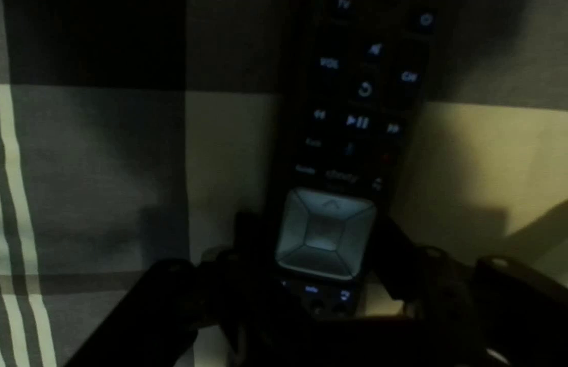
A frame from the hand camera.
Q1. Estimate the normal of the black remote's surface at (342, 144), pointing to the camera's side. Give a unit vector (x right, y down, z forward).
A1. [0.03, 0.30, -0.95]

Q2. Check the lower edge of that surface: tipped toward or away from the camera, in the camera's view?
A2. away

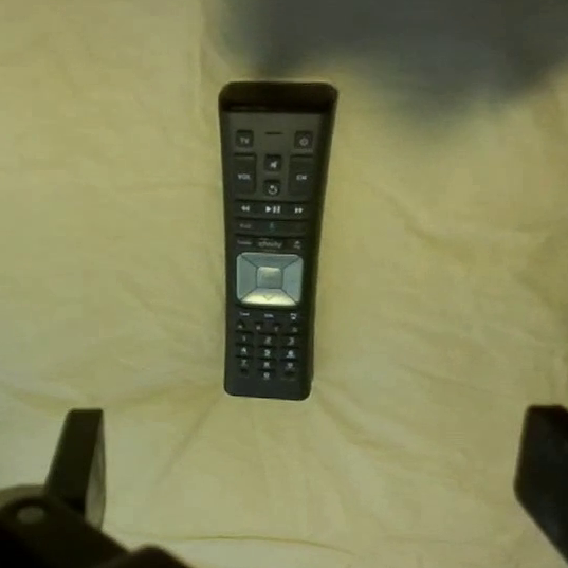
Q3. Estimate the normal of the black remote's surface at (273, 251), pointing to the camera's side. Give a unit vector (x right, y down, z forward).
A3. [0.00, 0.60, -0.80]

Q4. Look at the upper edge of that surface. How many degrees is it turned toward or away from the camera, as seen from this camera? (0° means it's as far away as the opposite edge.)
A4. toward by 35°

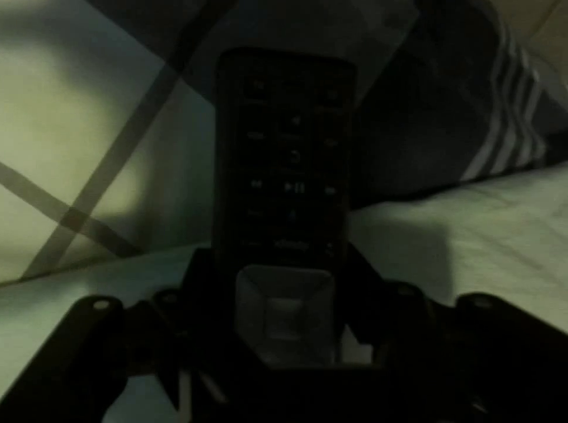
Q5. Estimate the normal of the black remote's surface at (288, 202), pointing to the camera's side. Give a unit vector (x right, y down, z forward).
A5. [0.22, -0.06, -0.97]

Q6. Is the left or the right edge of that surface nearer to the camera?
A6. left

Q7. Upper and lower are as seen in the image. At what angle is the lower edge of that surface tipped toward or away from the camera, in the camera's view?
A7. toward by 5°

